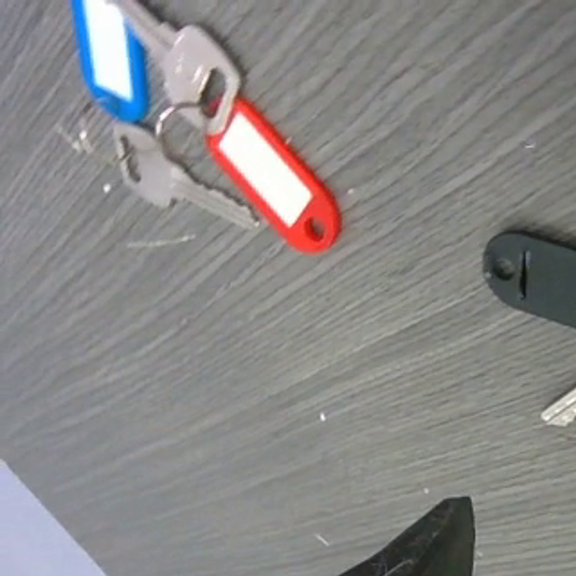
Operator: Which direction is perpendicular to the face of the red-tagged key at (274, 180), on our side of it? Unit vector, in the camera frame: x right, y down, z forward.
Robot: (-0.65, 0.31, -0.70)
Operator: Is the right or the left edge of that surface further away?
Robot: Left
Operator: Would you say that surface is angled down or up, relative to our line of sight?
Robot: Down
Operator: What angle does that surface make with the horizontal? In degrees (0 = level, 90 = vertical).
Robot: 7°
